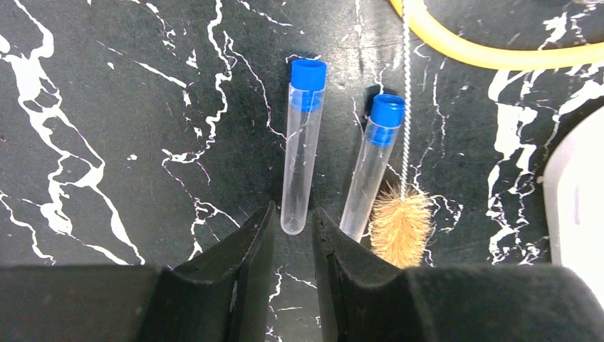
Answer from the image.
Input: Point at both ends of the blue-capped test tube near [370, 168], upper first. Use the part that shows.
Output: [393, 95] and [348, 238]
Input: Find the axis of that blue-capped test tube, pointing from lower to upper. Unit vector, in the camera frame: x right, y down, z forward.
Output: x=0.12, y=-0.80, z=-0.59
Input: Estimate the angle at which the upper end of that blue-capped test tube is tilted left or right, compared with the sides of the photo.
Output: 18° right
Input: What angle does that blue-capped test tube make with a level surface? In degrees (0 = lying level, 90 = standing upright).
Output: 2°
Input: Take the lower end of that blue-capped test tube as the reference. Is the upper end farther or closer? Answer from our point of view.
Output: Closer
